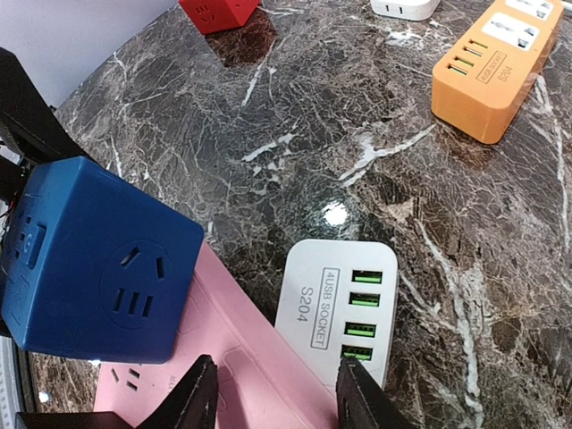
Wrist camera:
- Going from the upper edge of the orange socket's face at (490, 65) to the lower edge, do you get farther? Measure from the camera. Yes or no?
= no
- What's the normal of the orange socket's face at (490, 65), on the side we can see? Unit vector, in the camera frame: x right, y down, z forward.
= x=-0.35, y=-0.38, z=-0.85
